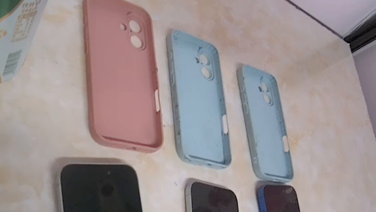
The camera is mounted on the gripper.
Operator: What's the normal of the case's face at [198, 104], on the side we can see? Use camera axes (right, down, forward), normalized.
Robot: (0.65, -0.43, -0.63)
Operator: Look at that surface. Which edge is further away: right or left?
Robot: Right.
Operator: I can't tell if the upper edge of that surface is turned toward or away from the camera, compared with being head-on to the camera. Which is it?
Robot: Away.
